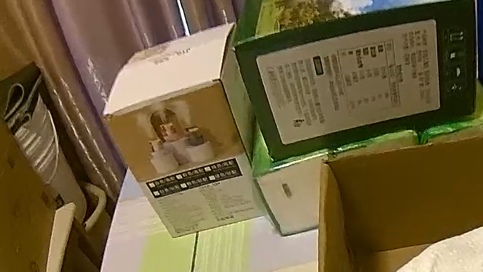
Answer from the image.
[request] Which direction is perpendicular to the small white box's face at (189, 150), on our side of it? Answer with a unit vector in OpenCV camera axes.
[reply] (-0.05, 0.60, -0.80)
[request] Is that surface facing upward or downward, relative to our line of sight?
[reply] Down.
